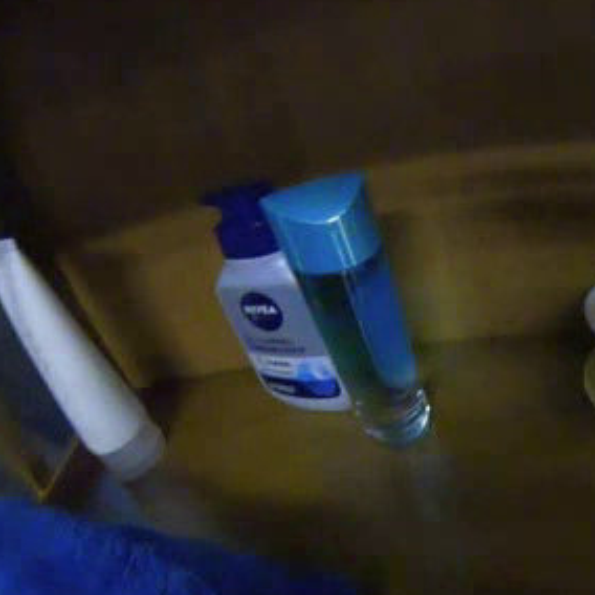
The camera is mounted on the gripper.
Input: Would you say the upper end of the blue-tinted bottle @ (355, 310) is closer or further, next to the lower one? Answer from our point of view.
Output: closer
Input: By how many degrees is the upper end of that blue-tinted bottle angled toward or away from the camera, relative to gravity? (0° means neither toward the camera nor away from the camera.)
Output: 5 deg toward
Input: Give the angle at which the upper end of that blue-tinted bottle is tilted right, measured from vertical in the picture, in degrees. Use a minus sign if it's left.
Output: -21
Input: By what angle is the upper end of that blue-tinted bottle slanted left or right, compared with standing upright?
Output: 0 deg
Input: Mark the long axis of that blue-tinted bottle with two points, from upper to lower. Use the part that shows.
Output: (308, 180) and (409, 441)
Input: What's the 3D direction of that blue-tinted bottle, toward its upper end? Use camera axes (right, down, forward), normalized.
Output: [-0.34, -0.80, -0.49]
